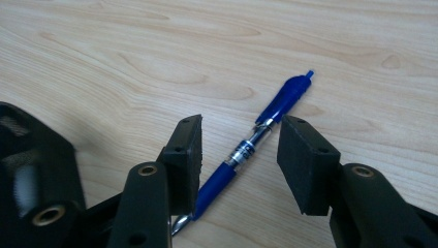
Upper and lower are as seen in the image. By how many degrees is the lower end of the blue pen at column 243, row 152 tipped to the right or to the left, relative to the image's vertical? 39 deg to the left.
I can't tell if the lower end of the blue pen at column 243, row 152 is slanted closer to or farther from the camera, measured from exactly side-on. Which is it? Closer to the camera.
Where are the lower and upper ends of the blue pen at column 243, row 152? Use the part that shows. column 175, row 237 and column 309, row 69
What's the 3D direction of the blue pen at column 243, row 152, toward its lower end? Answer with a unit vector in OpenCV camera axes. x=-0.63, y=0.73, z=-0.26
